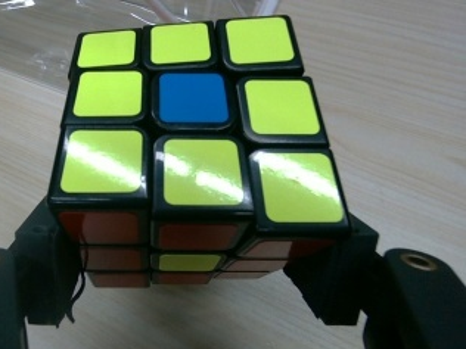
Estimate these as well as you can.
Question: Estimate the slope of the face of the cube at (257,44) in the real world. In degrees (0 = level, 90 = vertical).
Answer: 7 degrees

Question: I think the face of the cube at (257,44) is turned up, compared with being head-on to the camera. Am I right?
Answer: yes

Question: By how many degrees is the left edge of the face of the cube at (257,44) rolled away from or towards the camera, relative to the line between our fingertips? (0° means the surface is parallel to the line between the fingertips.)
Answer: 3 degrees away

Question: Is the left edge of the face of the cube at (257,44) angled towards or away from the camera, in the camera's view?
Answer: towards

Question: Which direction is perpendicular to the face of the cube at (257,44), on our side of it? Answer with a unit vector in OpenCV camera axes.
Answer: (0.18, -0.44, -0.88)

